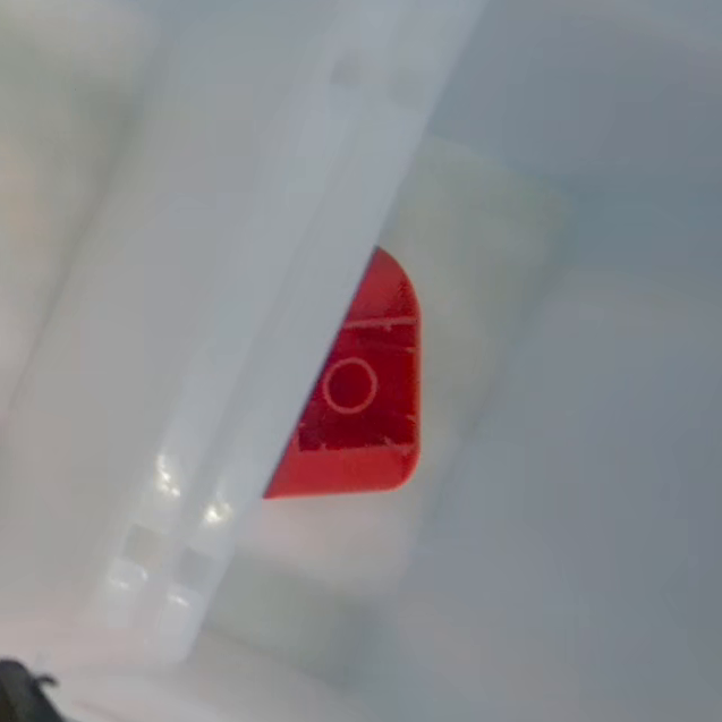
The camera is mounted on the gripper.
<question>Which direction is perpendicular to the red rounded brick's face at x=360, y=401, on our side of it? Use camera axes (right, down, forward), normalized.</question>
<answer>(0.52, 0.20, -0.83)</answer>
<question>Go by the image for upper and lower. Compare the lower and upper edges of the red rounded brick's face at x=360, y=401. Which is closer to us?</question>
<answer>Upper</answer>
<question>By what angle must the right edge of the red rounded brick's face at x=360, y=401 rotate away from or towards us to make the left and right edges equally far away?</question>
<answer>Turn it towards us by 32 deg</answer>
